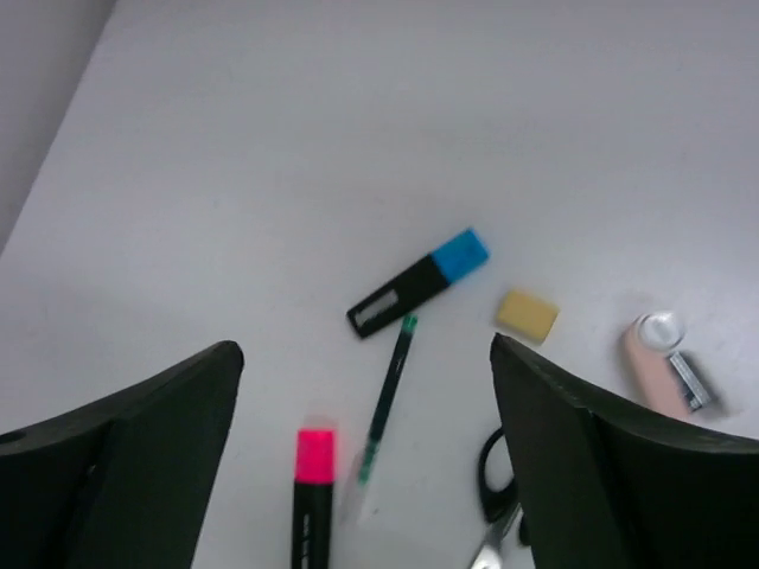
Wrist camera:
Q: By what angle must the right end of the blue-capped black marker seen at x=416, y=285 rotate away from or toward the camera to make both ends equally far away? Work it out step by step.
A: Ends: right x=481, y=241; left x=353, y=327
Axis, left to right (right, down, forward): [0.82, -0.56, -0.16]
Result: turn it 5 degrees away from the camera
